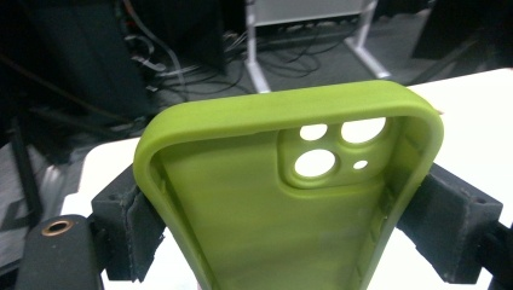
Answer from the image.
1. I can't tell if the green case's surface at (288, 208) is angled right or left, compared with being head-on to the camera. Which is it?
Right
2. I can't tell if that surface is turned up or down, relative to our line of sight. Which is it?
Down
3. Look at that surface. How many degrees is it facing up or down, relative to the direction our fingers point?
Down by 17 deg
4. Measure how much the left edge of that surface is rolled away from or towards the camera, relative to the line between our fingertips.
Towards the camera by 6 deg
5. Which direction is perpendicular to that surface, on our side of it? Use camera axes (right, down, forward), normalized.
[0.10, 0.56, -0.82]
